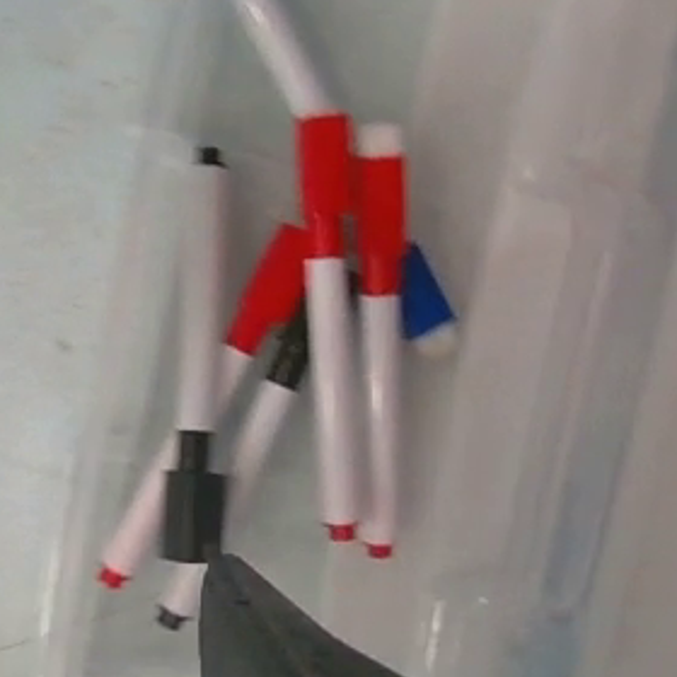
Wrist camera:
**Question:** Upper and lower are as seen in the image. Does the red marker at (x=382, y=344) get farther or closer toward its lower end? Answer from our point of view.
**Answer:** farther

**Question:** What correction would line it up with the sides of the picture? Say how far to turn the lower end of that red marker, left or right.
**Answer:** 0 degrees

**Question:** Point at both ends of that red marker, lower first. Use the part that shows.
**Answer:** (x=383, y=557) and (x=379, y=123)

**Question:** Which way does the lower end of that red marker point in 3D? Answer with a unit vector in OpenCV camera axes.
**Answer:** [0.04, 0.94, 0.35]

